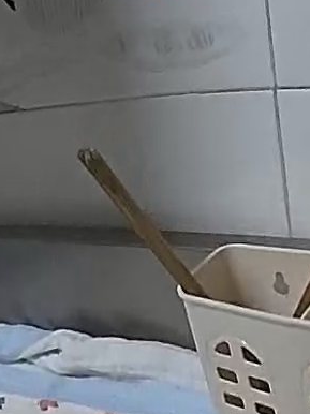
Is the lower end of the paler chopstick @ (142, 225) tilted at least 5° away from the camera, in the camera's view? yes
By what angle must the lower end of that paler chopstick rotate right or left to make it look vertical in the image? turn it 38° left
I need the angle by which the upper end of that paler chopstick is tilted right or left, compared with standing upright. 23° left
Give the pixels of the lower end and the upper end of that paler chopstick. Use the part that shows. (203, 301) and (82, 148)
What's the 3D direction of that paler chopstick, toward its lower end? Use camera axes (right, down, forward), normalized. x=0.56, y=0.72, z=0.41
